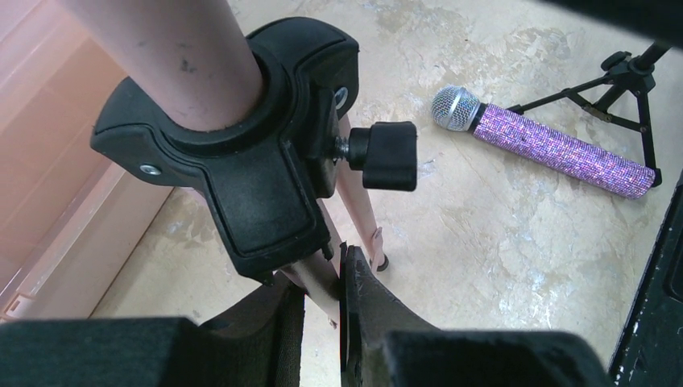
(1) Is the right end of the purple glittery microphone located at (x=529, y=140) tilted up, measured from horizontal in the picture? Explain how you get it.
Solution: Ends: right (x=649, y=189); left (x=433, y=101)
Result: no
